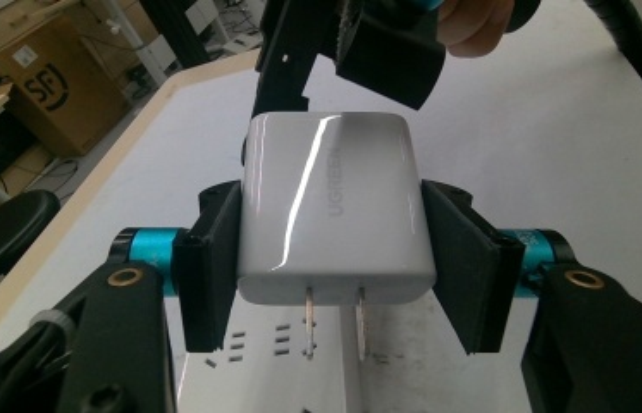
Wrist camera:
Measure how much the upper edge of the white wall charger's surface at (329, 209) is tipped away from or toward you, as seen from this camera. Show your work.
Normal (right, down, forward): (0.04, -0.49, -0.87)
Result: 29° away

